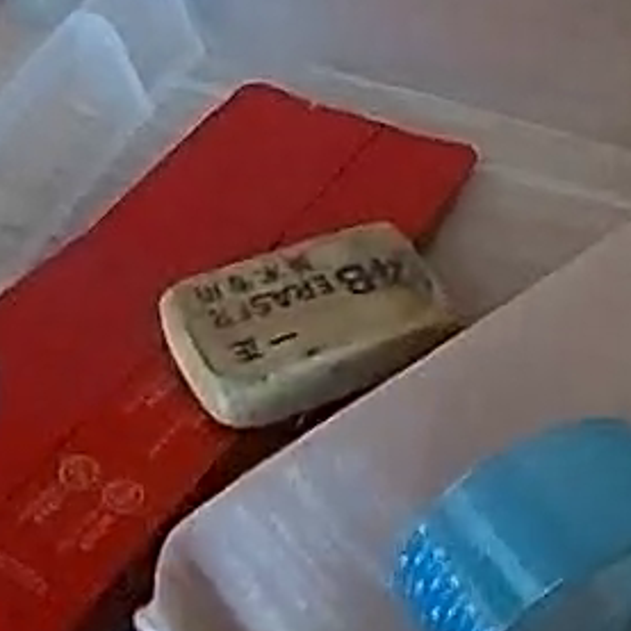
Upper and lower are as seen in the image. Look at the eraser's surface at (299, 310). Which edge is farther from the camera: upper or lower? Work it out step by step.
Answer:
Normal (right, down, forward): x=-0.03, y=-0.69, z=-0.72
Result: the upper edge
